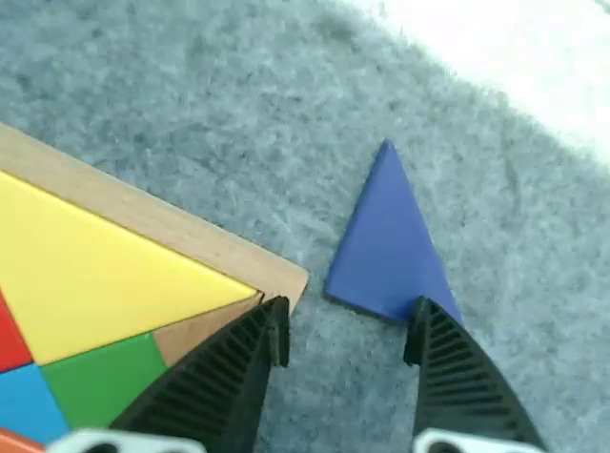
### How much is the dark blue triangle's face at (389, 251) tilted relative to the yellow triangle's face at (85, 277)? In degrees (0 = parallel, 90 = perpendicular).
2 degrees.

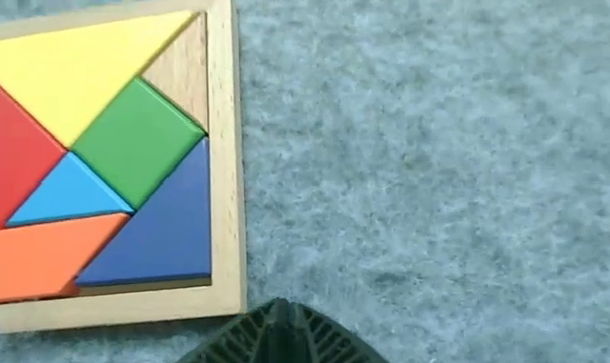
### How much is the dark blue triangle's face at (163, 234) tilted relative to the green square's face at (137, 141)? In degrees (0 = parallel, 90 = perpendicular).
2 degrees.

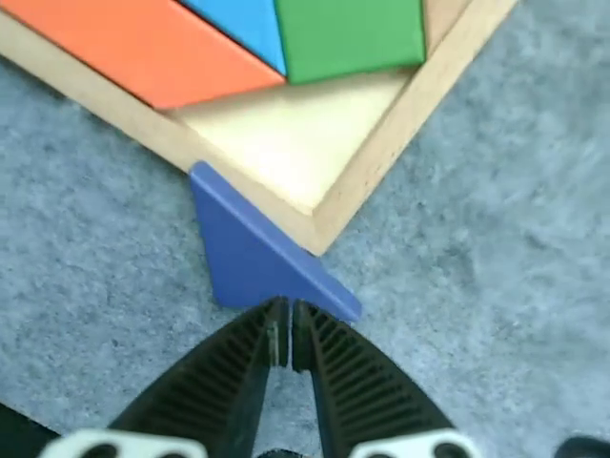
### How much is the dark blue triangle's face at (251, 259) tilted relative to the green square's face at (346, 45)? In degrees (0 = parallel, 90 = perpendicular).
14 degrees.

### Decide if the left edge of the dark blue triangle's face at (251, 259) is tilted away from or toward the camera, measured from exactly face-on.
Away from the camera.

